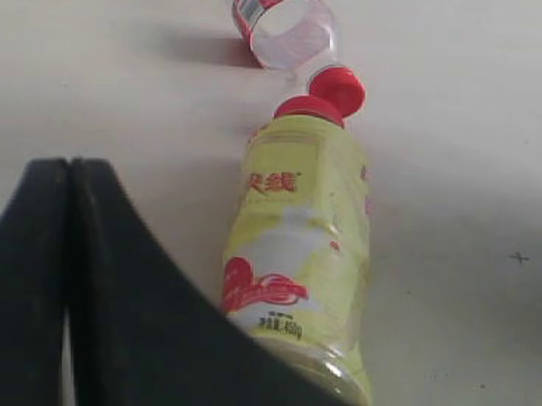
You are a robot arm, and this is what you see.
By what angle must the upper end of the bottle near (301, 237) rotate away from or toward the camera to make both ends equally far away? turn it toward the camera by 49 deg
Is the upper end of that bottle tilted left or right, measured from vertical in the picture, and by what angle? right by 3 deg
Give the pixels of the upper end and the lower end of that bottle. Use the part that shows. (307, 96) and (293, 394)
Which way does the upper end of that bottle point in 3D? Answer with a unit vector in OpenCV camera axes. [0.09, -0.65, 0.76]
